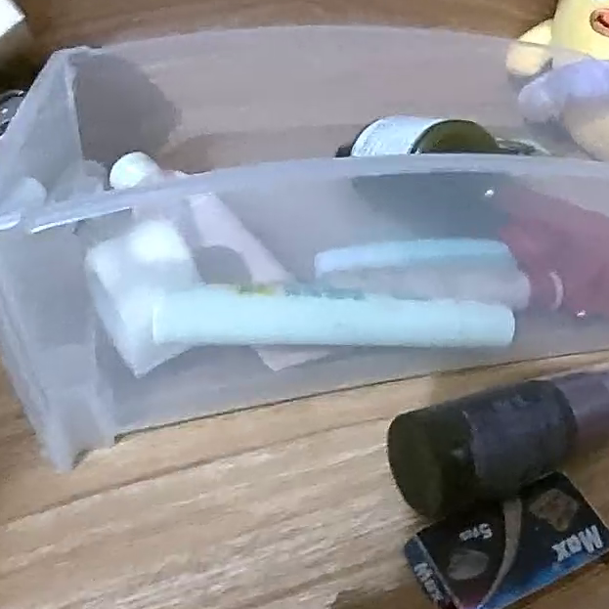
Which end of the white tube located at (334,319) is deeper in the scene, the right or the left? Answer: Right
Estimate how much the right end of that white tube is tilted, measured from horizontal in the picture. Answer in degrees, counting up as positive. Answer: -2
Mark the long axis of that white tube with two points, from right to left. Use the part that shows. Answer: (515,330) and (152,318)
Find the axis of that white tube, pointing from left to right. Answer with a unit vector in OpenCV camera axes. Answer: x=0.93, y=0.04, z=0.36
